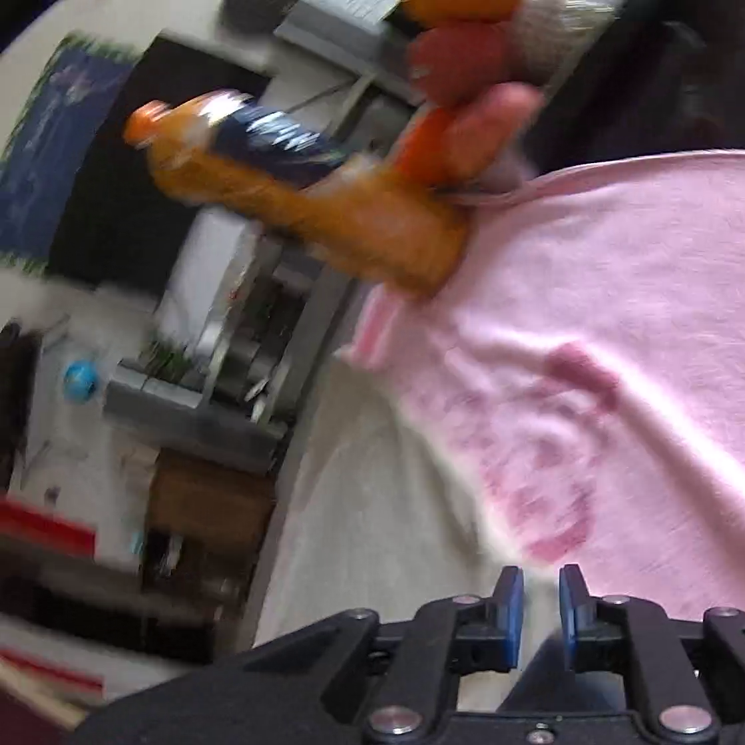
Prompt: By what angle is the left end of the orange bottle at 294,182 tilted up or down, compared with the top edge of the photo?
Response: Up by 26°.

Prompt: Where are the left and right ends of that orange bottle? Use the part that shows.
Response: 133,111 and 454,269

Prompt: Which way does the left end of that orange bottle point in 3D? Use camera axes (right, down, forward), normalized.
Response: (-0.87, -0.38, -0.31)

